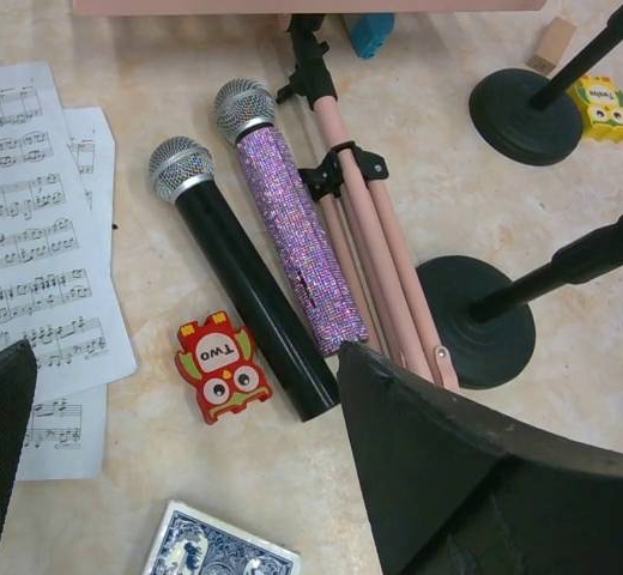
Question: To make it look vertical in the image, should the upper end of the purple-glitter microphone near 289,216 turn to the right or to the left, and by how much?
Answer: turn it 22° right

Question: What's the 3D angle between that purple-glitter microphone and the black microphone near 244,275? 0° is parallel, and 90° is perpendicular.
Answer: 12°

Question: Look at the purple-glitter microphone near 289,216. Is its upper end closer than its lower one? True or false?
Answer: false

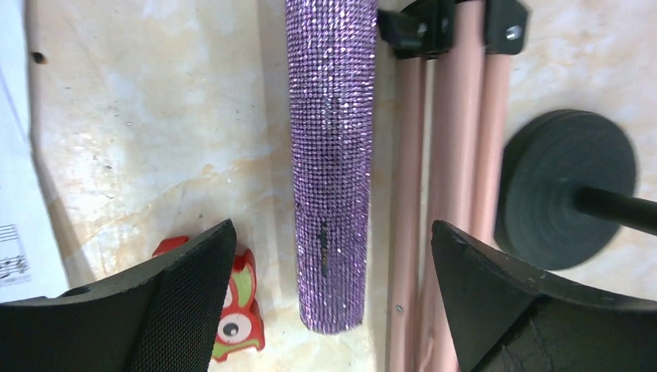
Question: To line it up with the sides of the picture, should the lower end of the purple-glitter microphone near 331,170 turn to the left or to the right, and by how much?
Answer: 0°

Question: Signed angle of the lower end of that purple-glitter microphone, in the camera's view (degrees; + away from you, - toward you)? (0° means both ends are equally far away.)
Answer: 13

